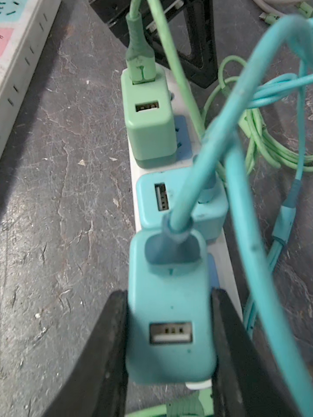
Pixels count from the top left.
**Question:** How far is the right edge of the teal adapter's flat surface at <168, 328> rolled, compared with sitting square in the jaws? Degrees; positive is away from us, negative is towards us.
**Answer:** -1

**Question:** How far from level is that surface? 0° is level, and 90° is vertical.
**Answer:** 10 degrees

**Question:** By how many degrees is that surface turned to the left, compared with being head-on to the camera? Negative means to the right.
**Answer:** 1

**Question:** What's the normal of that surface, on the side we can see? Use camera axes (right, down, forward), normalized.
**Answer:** (-0.06, -0.16, -0.99)

